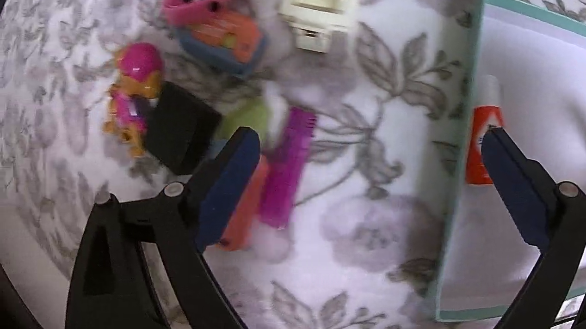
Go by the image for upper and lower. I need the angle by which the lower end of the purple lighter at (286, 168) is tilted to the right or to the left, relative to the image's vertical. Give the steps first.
Ends: lower (269, 226); upper (304, 109)
Result: Left by 17°
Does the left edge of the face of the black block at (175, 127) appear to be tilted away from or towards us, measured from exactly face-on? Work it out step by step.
Normal (right, down, forward): (-0.20, 0.10, -0.97)
Result: Away
